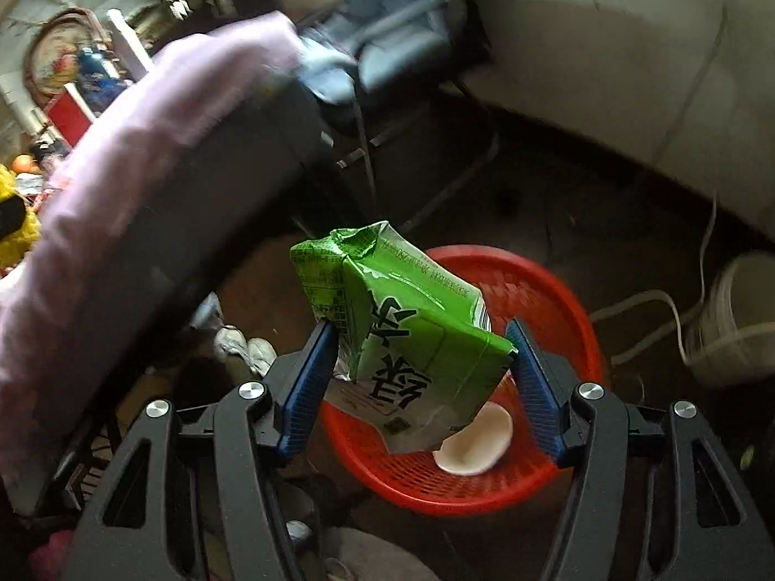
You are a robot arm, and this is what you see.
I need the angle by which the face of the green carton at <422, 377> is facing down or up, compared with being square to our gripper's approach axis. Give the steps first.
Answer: Normal (right, down, forward): [-0.20, 0.40, -0.90]
Fingers: [0.10, -0.40, 0.91]
Result: 0 degrees
